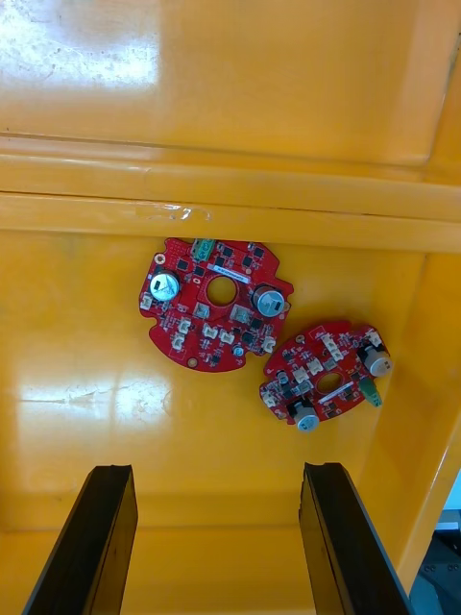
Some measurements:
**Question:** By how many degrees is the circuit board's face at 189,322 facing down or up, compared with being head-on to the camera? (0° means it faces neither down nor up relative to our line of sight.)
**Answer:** Down by 21°.

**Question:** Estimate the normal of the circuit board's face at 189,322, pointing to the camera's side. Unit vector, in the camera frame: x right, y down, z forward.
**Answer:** x=0.12, y=0.33, z=-0.94

